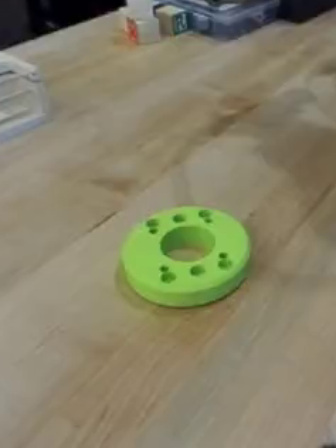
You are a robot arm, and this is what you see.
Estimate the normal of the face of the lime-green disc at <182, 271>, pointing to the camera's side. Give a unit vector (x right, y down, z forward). (-0.08, -0.75, -0.66)
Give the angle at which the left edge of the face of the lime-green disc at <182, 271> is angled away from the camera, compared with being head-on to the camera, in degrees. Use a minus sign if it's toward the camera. 6
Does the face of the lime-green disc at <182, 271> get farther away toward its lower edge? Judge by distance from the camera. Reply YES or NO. NO
